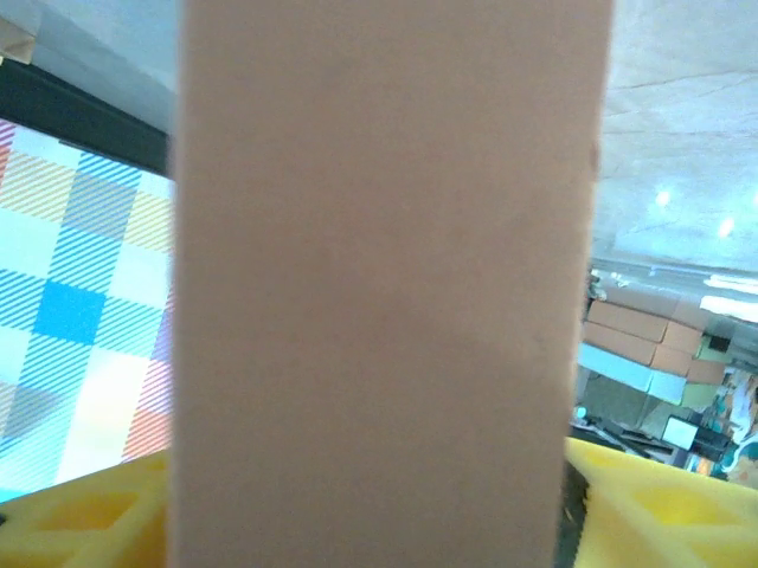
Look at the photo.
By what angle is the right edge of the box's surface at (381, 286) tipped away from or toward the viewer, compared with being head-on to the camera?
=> away from the viewer by 6°
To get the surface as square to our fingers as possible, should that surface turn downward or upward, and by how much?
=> turn it downward by 18°
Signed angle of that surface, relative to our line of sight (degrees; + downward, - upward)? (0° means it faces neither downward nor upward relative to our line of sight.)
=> 8
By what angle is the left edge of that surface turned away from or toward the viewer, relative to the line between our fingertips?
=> toward the viewer by 5°
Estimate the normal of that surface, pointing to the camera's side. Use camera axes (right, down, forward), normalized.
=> (0.09, 0.13, -0.99)
